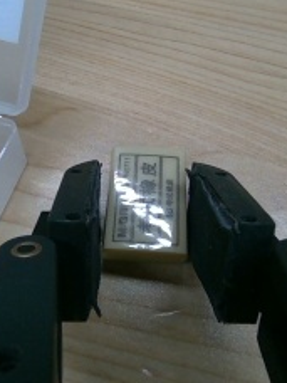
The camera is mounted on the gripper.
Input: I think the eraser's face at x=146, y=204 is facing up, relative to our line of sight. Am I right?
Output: Yes
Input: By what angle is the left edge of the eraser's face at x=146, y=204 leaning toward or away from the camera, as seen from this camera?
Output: Toward the camera by 6°
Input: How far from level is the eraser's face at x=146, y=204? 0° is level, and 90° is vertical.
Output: 2°
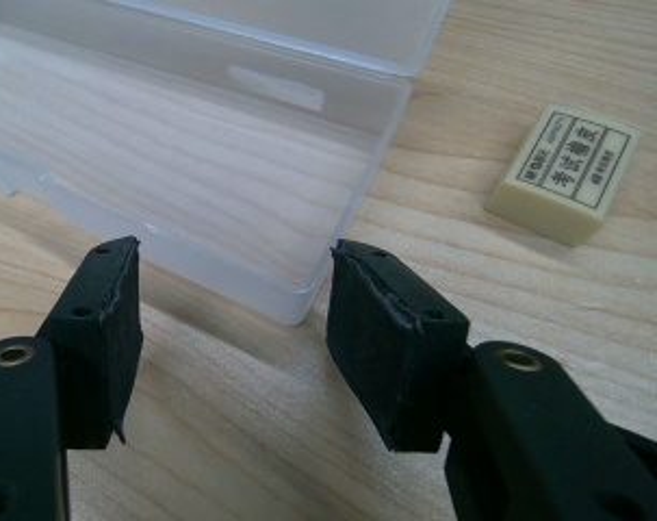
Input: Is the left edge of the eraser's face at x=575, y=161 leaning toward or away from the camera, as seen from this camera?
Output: Toward the camera
